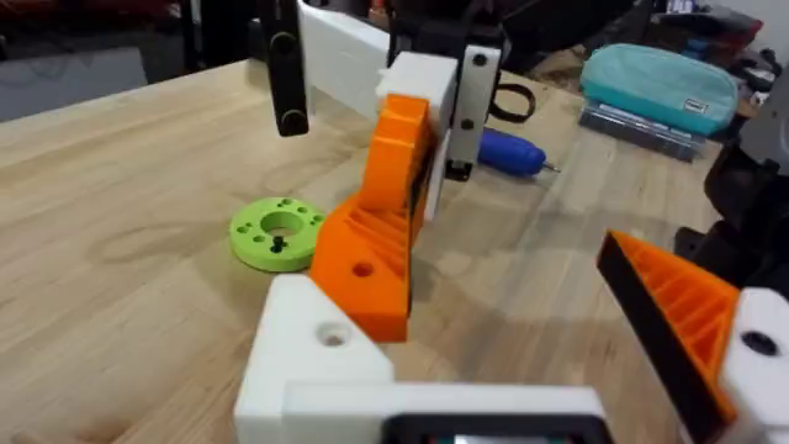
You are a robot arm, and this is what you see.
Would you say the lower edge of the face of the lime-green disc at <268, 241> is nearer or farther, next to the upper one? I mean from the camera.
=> Nearer
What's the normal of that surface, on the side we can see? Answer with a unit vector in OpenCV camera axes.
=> [0.15, -0.78, -0.61]
